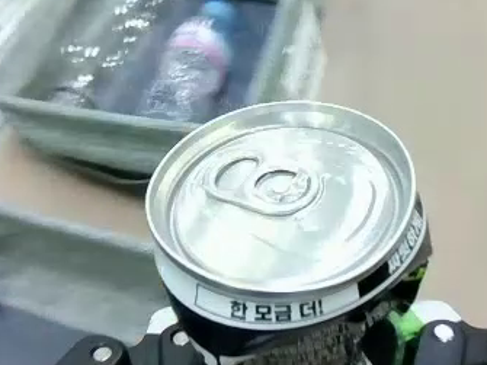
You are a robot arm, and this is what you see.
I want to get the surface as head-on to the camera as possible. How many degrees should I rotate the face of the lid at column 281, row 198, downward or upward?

turn it 37 degrees down

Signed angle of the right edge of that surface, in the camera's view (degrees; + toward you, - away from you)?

5

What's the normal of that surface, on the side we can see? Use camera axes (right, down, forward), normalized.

(-0.13, -0.63, -0.77)

